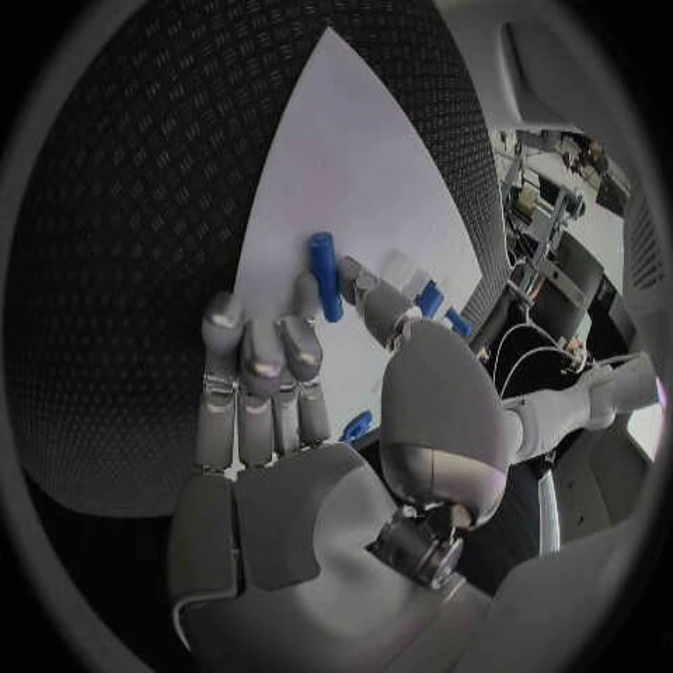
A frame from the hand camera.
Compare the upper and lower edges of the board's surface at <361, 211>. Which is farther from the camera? Lower
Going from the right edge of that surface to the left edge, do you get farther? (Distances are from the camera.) No
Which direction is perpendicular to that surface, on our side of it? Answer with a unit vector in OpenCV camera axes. [0.48, 0.63, -0.61]
